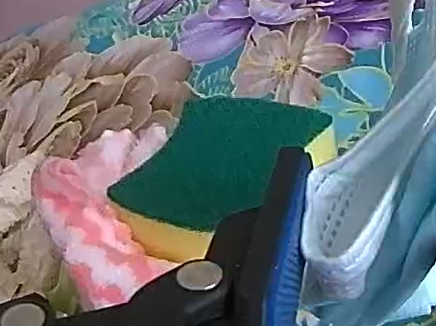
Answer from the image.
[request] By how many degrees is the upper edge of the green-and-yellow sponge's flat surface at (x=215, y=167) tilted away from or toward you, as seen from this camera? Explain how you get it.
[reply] Normal (right, down, forward): (-0.13, -0.82, -0.56)
Result: 56 deg away.
